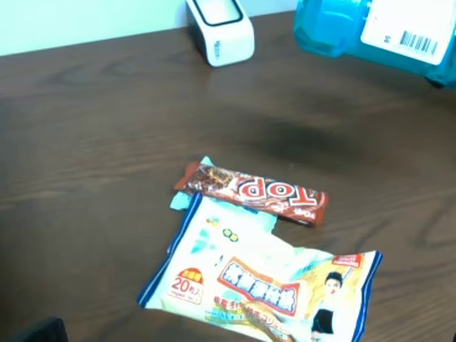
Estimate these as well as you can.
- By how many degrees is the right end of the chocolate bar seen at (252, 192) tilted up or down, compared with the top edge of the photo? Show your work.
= Ends: right (325, 211); left (179, 173)
Result: down by 15 deg
